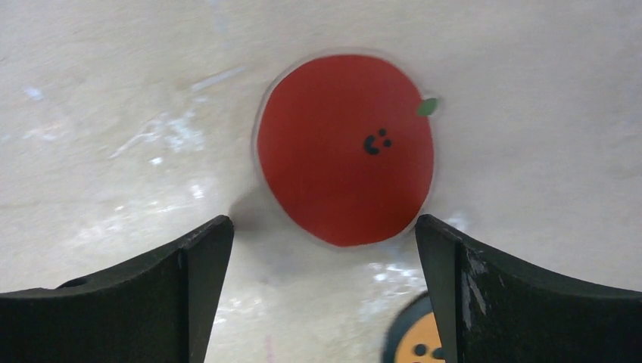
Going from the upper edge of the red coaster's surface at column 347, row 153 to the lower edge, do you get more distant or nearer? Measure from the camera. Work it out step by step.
Normal (right, down, forward): x=-0.02, y=0.22, z=-0.97
Result: More distant
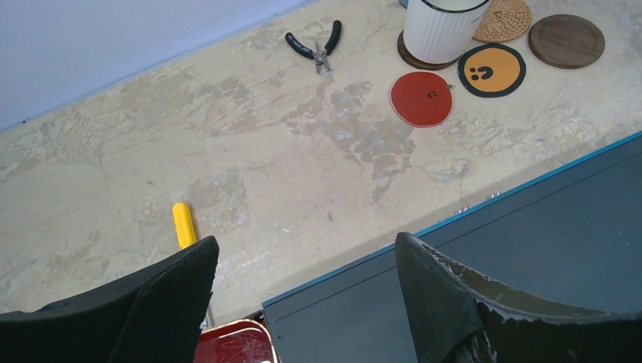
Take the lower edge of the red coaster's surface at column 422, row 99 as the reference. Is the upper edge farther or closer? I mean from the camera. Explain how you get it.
Normal (right, down, forward): x=-0.12, y=-0.38, z=-0.92
Result: Farther
